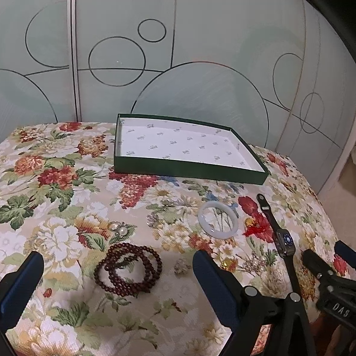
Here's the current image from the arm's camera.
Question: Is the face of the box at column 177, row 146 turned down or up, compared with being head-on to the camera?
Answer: Up.

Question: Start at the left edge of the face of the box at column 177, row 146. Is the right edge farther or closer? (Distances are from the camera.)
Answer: Farther.

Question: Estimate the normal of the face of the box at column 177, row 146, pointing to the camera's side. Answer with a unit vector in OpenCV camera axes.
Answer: x=0.24, y=-0.75, z=-0.62

